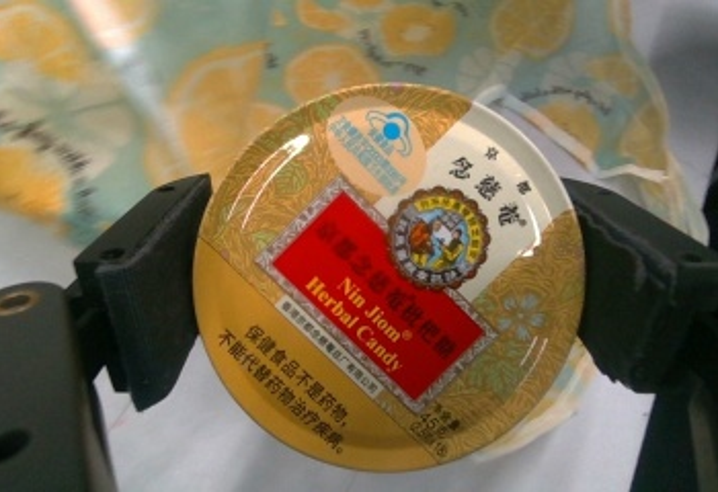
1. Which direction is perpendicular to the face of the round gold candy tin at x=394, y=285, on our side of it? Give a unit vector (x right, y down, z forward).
[0.05, 0.07, -1.00]
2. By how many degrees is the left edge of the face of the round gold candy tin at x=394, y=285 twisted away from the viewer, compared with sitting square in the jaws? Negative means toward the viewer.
-1
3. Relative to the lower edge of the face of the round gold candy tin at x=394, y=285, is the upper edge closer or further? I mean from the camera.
Closer.
